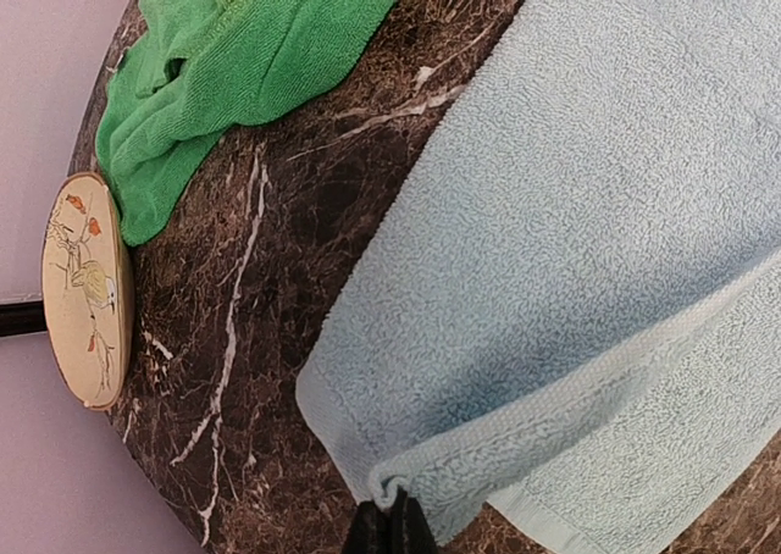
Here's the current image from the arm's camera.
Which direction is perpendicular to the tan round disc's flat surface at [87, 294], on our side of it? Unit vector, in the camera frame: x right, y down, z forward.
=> [-0.44, 0.03, -0.90]
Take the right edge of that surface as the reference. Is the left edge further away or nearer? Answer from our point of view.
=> further away
